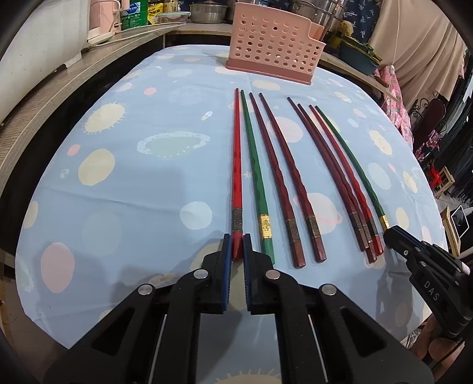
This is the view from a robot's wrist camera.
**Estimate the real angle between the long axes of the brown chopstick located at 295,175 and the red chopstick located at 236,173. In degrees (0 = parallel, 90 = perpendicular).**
8°

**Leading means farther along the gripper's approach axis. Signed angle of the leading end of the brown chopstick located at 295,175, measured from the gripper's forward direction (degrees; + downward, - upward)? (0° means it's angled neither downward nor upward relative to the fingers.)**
-44

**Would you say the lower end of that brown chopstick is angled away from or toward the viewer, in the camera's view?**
toward the viewer

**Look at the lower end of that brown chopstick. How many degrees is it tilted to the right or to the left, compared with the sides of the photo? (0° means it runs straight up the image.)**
20° to the right

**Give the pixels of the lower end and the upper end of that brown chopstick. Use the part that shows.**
322,262 and 259,93

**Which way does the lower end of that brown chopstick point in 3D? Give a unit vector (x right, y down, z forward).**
x=0.13, y=0.85, z=-0.51

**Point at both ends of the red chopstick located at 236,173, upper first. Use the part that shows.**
236,88 and 237,259

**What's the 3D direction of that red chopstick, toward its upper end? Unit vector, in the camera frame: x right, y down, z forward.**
x=0.00, y=-0.85, z=0.52

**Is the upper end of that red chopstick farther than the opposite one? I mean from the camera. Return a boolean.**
true

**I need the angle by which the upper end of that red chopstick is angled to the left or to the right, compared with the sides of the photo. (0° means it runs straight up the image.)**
0°

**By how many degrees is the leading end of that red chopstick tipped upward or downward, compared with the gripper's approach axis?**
43° upward

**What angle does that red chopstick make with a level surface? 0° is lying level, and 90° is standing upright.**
0°

